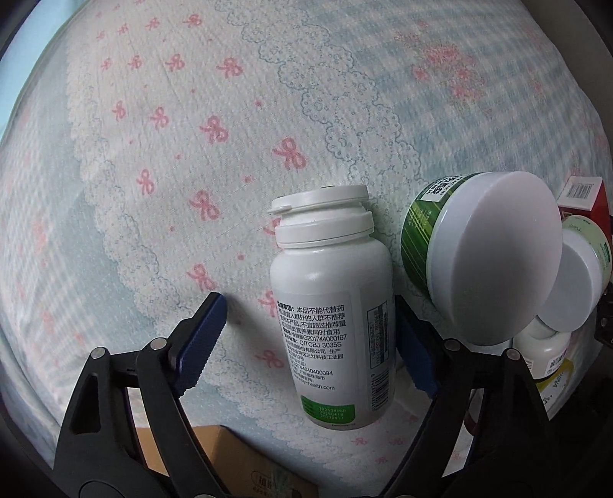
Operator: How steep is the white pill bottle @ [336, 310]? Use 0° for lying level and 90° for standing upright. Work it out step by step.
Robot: Ends: upper [319, 187]; lower [349, 430]
Axis, lower to upper (right, down, forward): x=-0.15, y=-0.99, z=-0.08
Up: x=-0.03, y=0.21, z=-0.98
Result: 7°.
